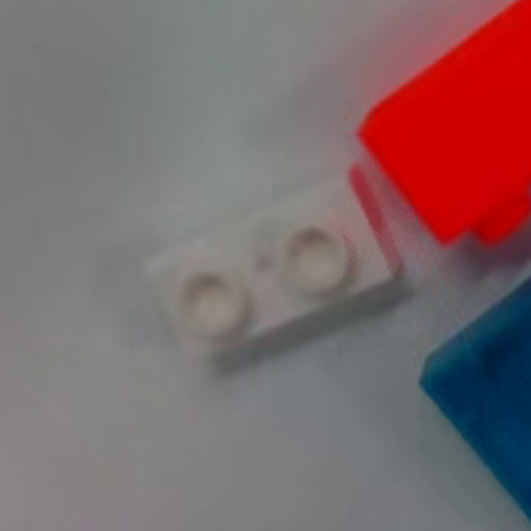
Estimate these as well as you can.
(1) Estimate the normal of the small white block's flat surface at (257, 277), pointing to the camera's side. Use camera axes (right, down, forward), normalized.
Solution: [-0.20, 0.30, -0.93]
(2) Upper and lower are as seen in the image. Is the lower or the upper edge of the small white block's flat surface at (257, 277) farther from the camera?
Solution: Lower.
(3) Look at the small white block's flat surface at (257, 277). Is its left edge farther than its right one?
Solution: Yes.
